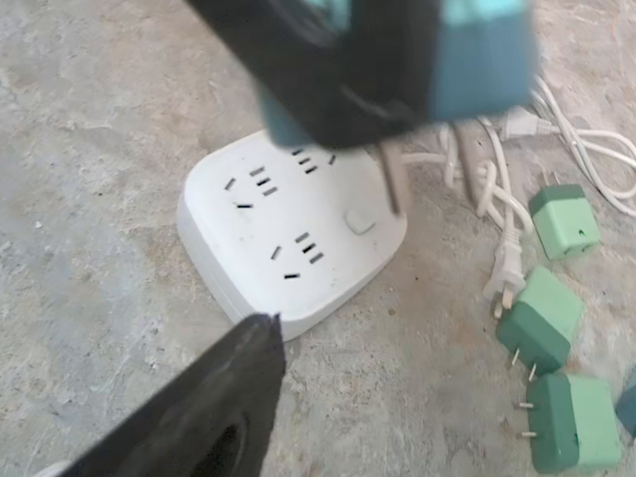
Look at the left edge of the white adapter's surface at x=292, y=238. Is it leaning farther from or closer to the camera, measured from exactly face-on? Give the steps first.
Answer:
Normal (right, down, forward): (0.24, -0.43, -0.87)
Result: closer to the camera
